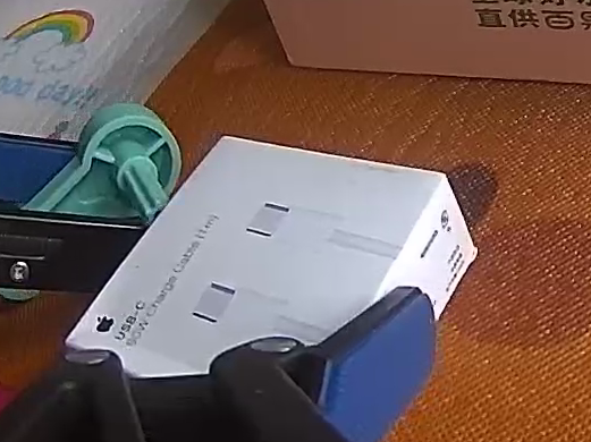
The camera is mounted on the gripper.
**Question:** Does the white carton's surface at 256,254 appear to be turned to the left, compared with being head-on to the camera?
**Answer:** yep

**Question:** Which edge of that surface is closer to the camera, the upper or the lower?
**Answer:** lower

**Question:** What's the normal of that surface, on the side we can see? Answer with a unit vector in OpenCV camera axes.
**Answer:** (-0.36, -0.65, -0.67)

